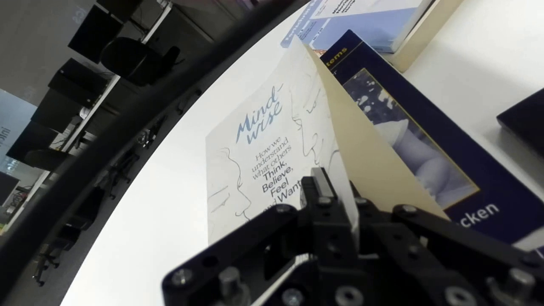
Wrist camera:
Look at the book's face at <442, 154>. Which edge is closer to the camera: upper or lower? The lower edge.
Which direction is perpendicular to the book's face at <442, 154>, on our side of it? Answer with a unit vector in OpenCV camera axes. x=-0.68, y=-0.47, z=-0.56
